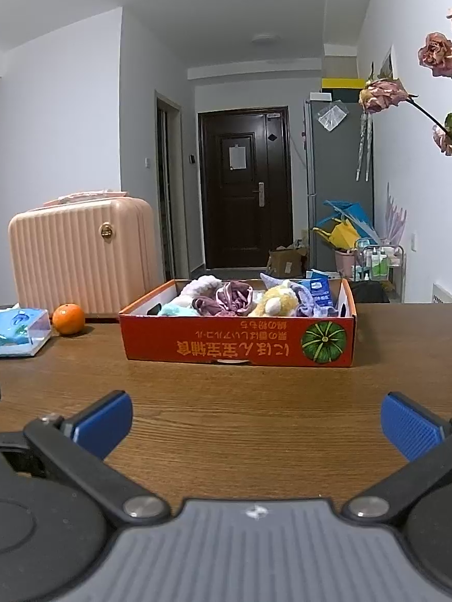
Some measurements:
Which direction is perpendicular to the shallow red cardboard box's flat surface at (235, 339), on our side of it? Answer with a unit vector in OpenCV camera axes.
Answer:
(-0.23, 0.33, -0.92)
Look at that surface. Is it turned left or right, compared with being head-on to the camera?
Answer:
left
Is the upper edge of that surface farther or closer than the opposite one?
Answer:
closer
